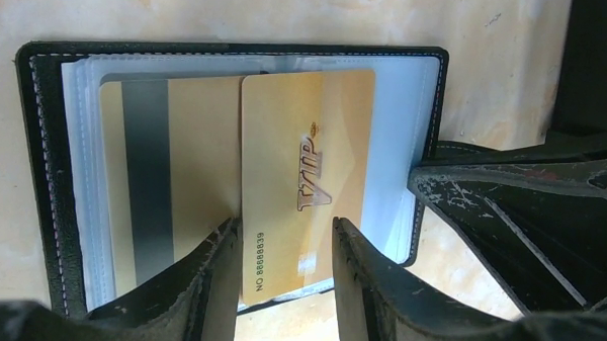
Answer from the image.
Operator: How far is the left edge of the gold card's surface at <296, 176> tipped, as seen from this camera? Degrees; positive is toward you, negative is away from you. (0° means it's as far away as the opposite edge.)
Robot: 34
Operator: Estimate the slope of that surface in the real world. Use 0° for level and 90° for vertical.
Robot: 2°
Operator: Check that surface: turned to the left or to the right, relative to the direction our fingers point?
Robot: to the right
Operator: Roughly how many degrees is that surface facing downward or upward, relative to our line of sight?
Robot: downward by 20°
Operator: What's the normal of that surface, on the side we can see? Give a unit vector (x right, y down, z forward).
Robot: (0.54, 0.28, -0.79)
